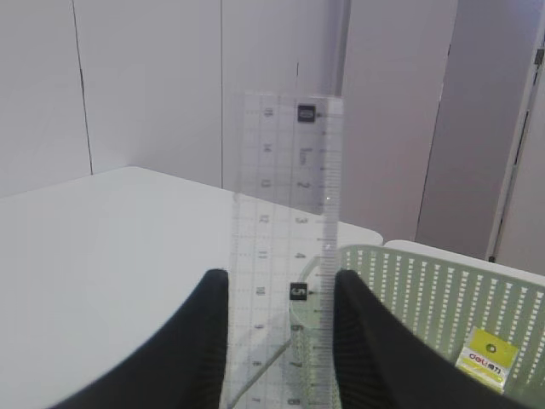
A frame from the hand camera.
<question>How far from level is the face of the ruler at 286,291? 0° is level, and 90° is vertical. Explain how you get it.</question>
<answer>Normal (right, down, forward): [-0.04, 0.02, -1.00]
Up: [0.03, -0.93, -0.37]
Result: 69 deg</answer>
